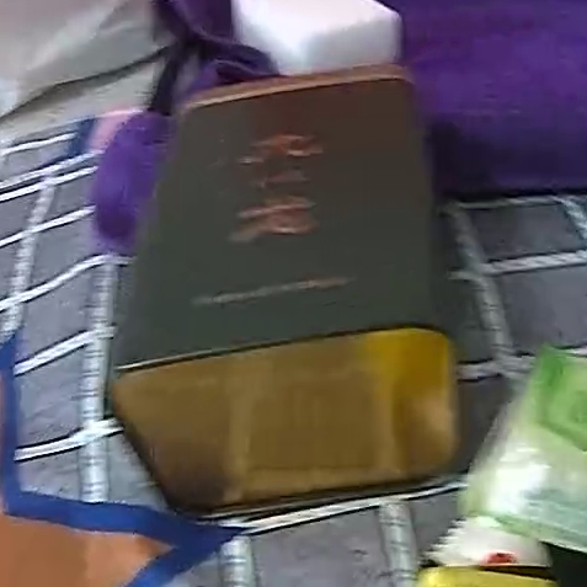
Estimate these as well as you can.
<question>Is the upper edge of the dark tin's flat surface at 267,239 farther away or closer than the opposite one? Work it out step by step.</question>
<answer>Normal (right, down, forward): [-0.19, -0.72, -0.67]
Result: Farther away</answer>
